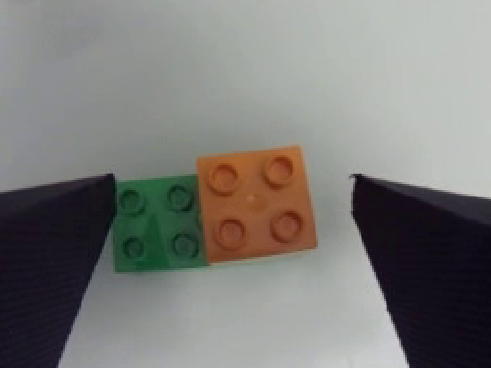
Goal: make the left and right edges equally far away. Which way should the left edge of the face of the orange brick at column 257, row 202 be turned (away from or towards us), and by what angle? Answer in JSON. {"turn": "away", "degrees": 1}
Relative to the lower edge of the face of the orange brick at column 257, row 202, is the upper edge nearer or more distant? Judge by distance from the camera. more distant
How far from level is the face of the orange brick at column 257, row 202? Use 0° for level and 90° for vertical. 0°
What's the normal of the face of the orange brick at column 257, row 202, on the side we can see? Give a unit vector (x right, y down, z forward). [0.00, -0.23, -0.97]
